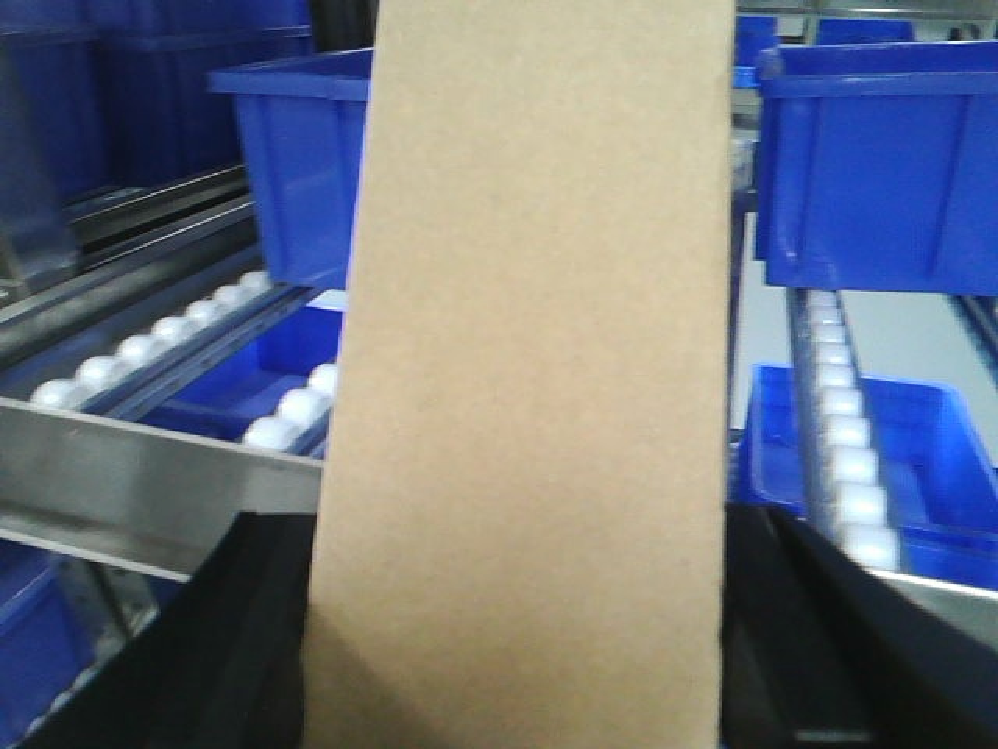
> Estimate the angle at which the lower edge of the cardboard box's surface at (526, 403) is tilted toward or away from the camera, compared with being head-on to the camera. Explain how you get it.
Normal (right, down, forward): x=-0.08, y=-0.10, z=-0.99
Result: 4° toward the camera.
